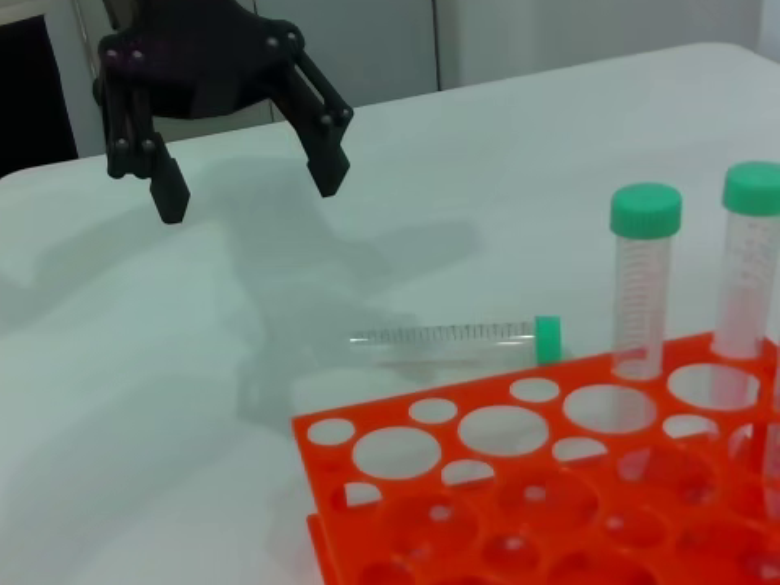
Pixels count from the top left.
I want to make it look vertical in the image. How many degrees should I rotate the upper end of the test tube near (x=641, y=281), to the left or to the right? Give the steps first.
Ends: upper (x=645, y=183); lower (x=638, y=379)
Result: turn it to the left by 2 degrees

